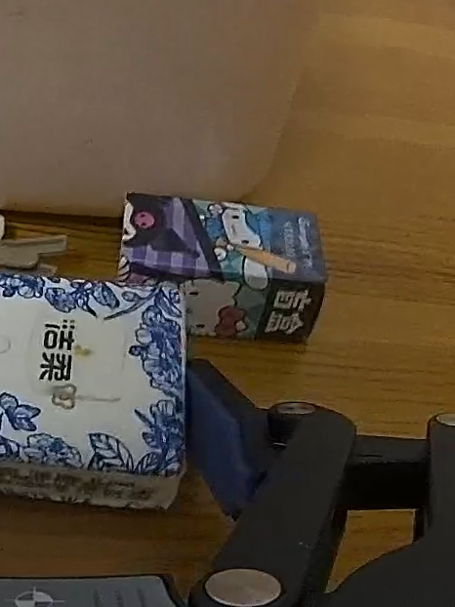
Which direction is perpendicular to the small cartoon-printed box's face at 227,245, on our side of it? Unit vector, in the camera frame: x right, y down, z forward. [0.19, -0.58, -0.79]
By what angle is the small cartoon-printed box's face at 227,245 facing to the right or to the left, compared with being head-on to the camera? right by 14°
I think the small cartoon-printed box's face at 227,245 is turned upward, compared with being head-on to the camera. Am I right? yep
